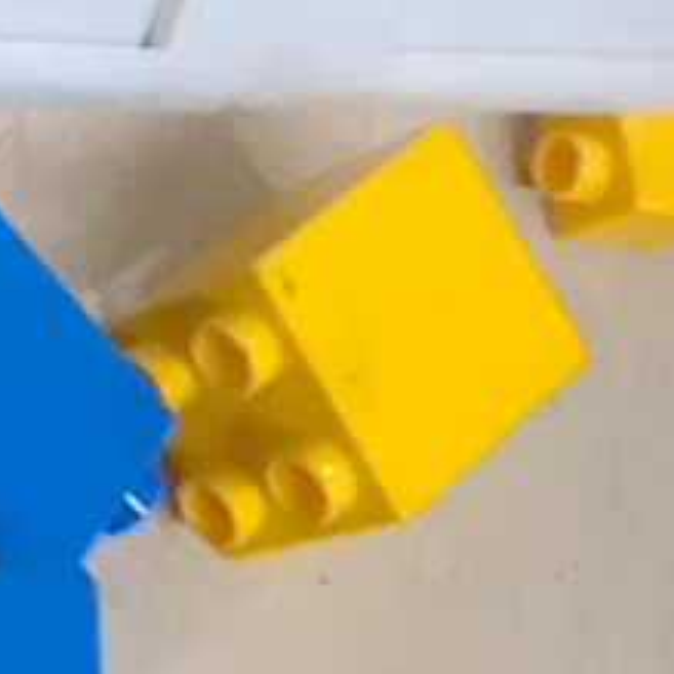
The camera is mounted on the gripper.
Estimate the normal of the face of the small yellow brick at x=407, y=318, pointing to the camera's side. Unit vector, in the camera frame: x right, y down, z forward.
x=0.63, y=-0.22, z=-0.74
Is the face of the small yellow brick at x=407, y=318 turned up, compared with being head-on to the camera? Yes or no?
Yes.
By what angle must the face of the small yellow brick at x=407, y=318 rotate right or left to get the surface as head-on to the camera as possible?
Turn it 42 degrees left.
